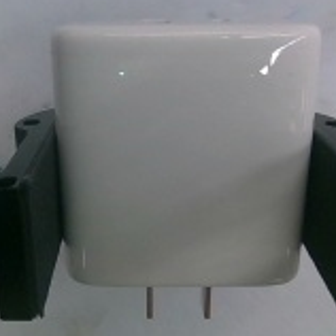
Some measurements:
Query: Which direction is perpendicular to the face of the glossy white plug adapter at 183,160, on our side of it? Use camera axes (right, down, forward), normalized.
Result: (0.04, 0.31, -0.95)
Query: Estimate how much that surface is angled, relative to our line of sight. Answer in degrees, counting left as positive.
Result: -5
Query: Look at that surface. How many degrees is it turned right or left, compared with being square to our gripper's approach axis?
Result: 1 degree left
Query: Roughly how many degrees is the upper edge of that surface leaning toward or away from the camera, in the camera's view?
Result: 17 degrees toward
